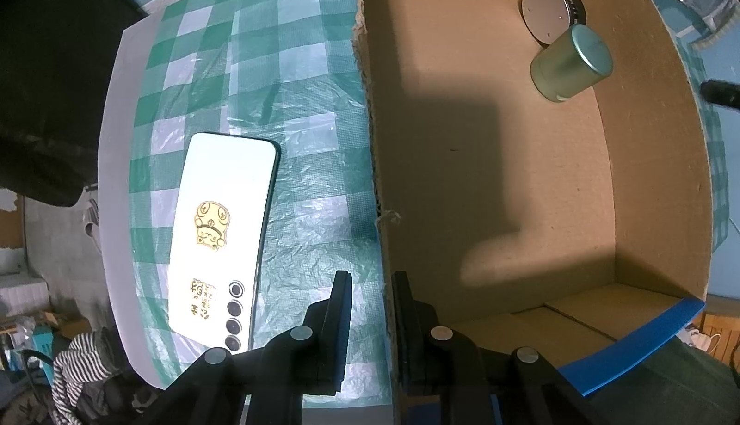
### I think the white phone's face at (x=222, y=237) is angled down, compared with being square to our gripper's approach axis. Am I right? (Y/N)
N

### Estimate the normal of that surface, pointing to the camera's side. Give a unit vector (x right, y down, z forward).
x=0.02, y=-0.01, z=-1.00

